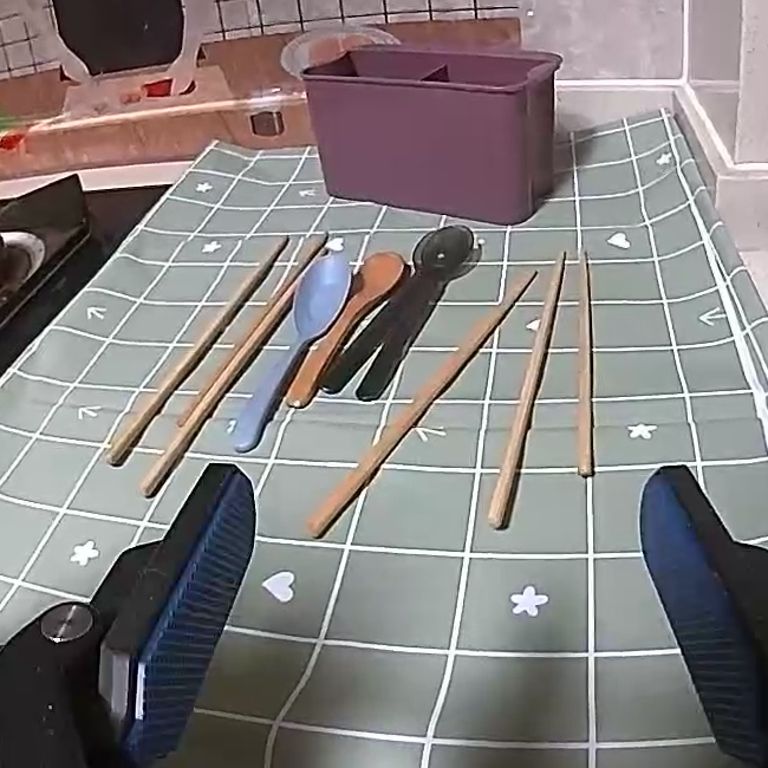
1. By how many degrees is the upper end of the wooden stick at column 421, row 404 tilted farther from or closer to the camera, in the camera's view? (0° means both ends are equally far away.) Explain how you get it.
Ends: upper column 532, row 271; lower column 308, row 535
Axis, lower to upper (right, down, forward): (0.53, -0.57, 0.63)
Result: farther from the camera by 42 degrees
